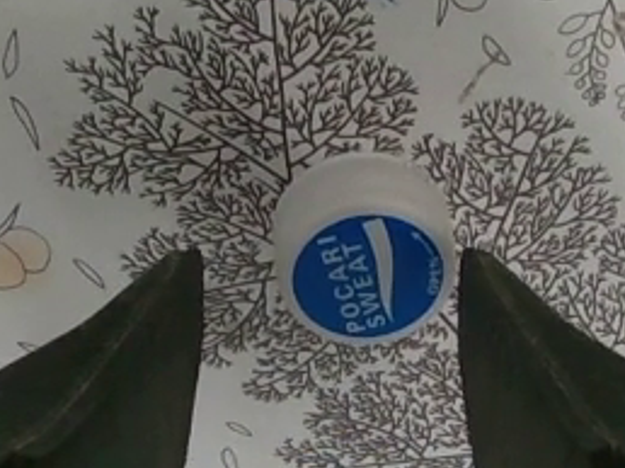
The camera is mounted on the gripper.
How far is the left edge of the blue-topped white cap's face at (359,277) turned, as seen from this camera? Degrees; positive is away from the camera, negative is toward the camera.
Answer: -5
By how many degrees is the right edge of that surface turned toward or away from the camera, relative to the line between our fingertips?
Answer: 3° away
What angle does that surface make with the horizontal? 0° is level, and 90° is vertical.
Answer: 2°
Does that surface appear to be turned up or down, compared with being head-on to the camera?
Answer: Down
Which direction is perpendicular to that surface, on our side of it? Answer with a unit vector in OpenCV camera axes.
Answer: (0.03, 0.53, -0.85)
